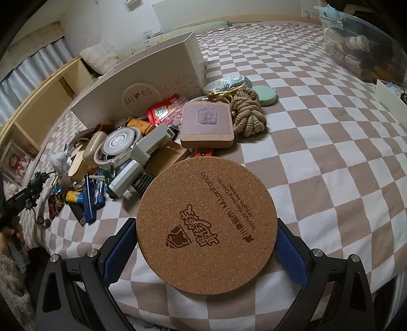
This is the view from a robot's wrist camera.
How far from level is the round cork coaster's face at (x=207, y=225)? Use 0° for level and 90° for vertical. 20°
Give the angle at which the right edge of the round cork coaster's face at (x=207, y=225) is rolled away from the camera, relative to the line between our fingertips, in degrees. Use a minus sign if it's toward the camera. -3
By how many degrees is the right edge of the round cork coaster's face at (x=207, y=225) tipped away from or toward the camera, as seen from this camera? 2° toward the camera
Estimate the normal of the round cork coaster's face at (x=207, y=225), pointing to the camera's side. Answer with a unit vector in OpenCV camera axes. [-0.07, -0.37, -0.93]
